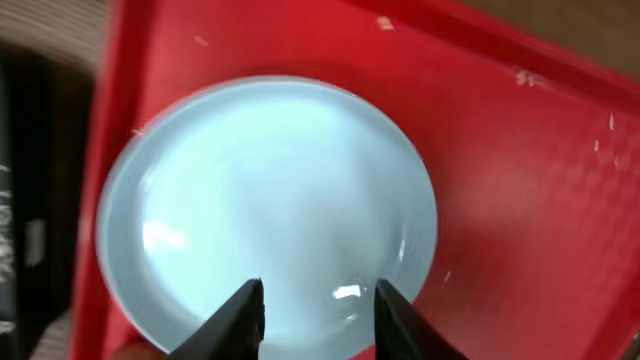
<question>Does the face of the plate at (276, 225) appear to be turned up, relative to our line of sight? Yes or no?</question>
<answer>No</answer>
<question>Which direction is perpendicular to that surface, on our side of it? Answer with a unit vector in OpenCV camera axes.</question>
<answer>x=0.17, y=0.29, z=-0.94</answer>
